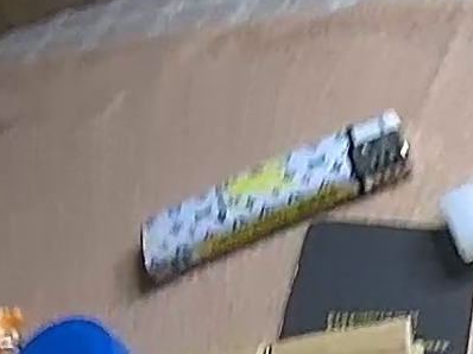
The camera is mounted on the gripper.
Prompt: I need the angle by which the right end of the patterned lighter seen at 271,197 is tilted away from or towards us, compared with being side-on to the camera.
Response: 8 degrees towards

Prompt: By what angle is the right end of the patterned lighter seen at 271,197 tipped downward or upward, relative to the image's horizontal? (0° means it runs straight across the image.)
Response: 24 degrees up

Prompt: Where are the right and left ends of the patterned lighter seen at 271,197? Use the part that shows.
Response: 411,140 and 135,264

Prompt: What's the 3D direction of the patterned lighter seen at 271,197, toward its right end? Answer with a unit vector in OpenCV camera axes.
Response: [0.90, -0.41, -0.17]

